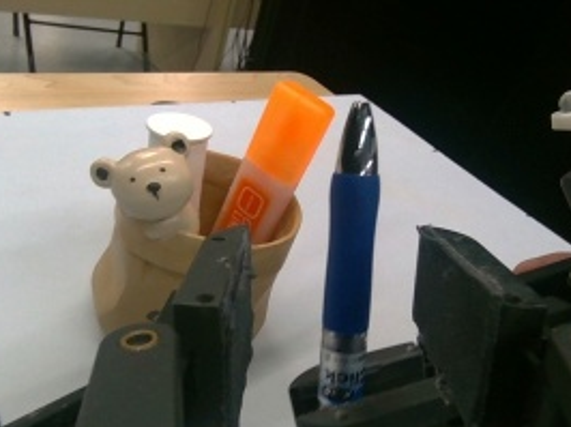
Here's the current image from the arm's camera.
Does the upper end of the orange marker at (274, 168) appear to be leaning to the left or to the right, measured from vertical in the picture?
right
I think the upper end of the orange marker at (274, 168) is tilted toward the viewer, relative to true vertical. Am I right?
no
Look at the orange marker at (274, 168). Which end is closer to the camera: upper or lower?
upper
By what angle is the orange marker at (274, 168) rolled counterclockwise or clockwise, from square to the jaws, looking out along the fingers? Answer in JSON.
{"direction": "CW", "degrees": 27}
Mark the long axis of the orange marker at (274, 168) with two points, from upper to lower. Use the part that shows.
(313, 90) and (237, 241)
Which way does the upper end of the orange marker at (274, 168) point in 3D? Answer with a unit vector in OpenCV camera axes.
x=0.44, y=-0.80, z=-0.41
